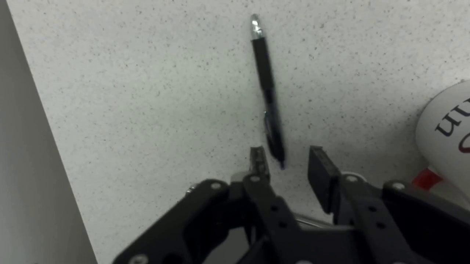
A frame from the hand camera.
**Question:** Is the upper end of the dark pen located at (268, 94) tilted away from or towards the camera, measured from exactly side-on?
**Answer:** towards

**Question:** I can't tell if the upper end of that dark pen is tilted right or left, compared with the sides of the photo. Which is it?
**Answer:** left

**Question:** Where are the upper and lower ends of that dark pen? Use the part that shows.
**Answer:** (255, 14) and (280, 169)

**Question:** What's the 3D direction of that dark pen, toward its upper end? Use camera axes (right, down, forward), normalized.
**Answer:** x=-0.20, y=-0.90, z=-0.39

